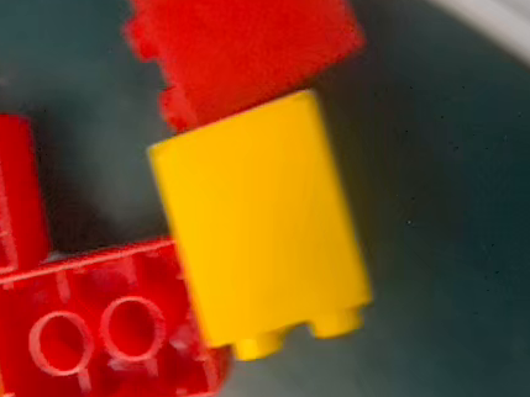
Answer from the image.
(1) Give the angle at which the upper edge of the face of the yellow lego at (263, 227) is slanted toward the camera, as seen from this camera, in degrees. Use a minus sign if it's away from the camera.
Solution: 5
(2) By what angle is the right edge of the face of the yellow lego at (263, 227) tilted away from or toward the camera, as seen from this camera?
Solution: 7° toward.
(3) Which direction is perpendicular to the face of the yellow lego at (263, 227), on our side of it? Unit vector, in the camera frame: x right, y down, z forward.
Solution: x=-0.11, y=0.05, z=-0.99
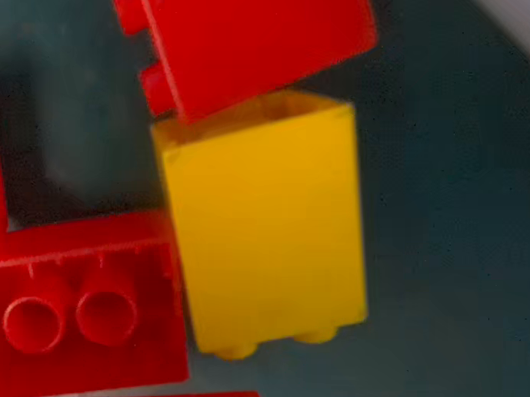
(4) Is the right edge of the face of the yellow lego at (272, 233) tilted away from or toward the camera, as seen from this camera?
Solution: Away.
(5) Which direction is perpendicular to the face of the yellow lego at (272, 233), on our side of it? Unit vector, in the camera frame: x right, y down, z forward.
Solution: x=0.30, y=0.24, z=-0.92
